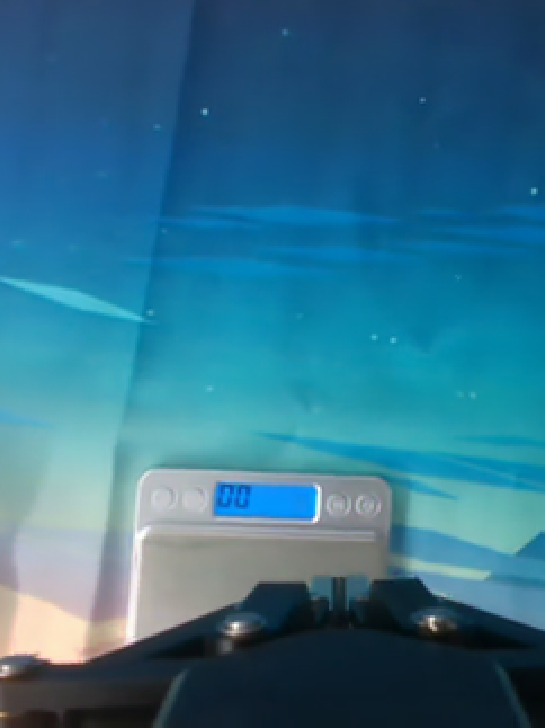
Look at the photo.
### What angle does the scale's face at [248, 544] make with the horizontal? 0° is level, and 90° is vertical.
7°

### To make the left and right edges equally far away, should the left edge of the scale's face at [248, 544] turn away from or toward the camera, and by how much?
turn it 1° away from the camera

